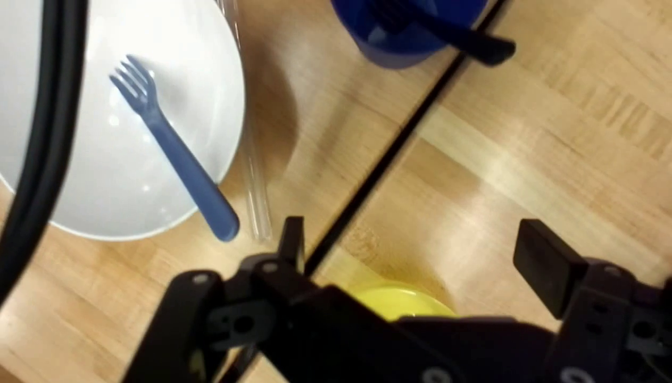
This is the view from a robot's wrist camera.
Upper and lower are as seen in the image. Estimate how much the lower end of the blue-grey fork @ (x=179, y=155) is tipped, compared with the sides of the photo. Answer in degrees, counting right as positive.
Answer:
34
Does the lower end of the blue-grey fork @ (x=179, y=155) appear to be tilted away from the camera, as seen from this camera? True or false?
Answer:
False
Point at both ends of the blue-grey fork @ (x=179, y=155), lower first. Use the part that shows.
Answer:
(x=234, y=237) and (x=116, y=60)
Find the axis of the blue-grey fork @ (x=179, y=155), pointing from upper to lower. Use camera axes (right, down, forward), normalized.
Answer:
[0.59, 0.65, -0.48]
